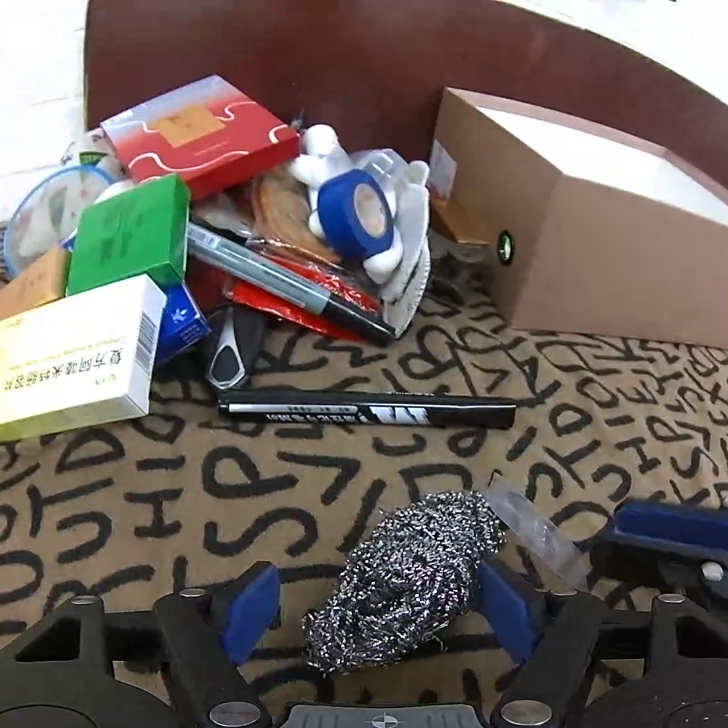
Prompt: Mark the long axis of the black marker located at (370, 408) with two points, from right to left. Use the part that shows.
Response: (523, 416) and (216, 403)

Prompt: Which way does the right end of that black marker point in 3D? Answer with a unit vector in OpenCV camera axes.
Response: (0.99, 0.05, 0.13)

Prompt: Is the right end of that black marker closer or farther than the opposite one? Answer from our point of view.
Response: farther

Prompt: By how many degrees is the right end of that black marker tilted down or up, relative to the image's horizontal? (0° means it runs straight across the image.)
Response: down by 2 deg

